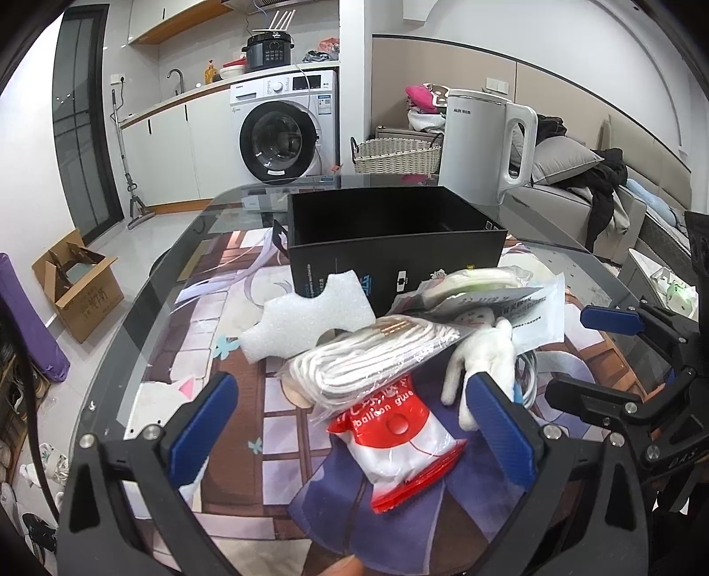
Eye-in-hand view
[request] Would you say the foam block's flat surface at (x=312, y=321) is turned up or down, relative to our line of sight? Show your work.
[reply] Normal (right, down, forward): x=0.11, y=0.07, z=-0.99
Result: Down.
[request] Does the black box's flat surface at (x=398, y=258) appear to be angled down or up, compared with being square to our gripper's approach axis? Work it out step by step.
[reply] Normal (right, down, forward): x=0.20, y=0.56, z=-0.80
Fingers: x=-0.02, y=-0.24, z=0.97
Result: Down.
